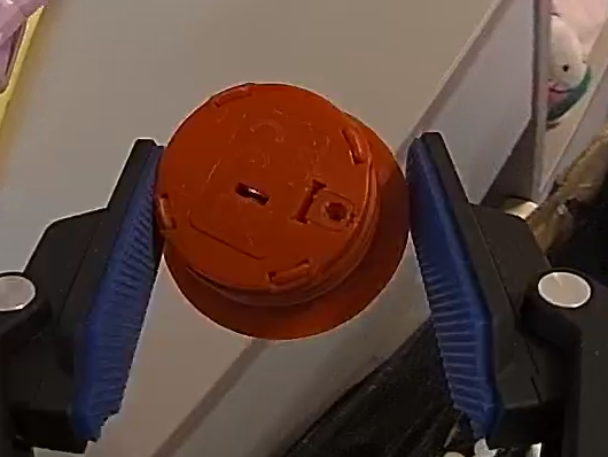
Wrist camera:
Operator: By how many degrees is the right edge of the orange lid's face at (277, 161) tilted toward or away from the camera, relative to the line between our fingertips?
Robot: Toward the camera by 5 deg
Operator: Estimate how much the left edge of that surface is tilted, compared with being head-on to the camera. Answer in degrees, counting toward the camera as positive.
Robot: -6
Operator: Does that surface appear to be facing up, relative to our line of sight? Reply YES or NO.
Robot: YES
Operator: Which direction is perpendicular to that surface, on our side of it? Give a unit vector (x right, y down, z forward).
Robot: x=-0.07, y=-0.19, z=-0.98
